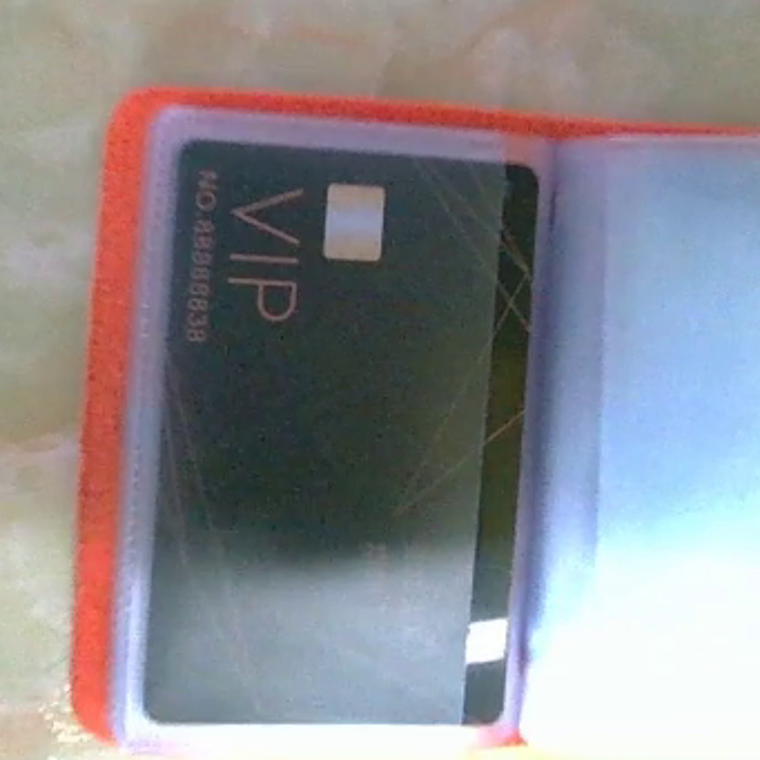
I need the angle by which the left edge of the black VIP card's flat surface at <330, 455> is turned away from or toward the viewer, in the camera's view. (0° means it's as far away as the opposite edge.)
4 degrees toward
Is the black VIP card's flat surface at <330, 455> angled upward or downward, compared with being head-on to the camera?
down
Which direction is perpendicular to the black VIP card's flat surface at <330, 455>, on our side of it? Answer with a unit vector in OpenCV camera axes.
(0.12, 0.19, -0.97)
